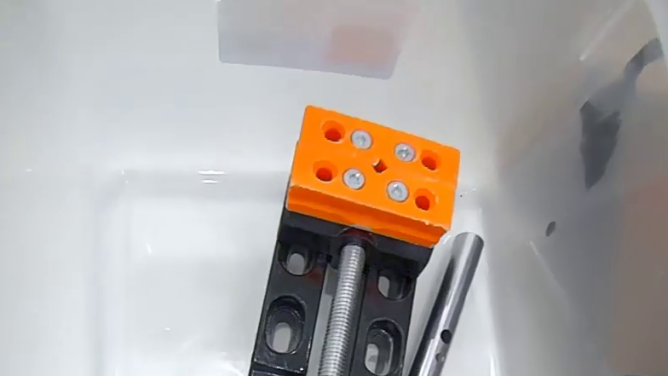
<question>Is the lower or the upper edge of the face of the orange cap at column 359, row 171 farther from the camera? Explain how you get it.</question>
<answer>Normal (right, down, forward): [0.13, -0.55, -0.83]
Result: upper</answer>
